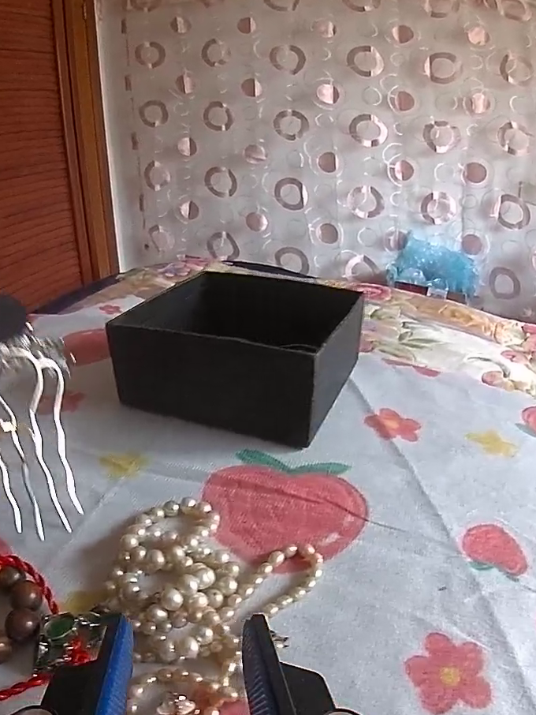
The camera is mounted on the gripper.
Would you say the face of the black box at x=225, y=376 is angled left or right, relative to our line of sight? Left.
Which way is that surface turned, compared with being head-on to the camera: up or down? Down.
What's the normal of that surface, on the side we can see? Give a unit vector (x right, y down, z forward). x=-0.36, y=0.39, z=-0.85
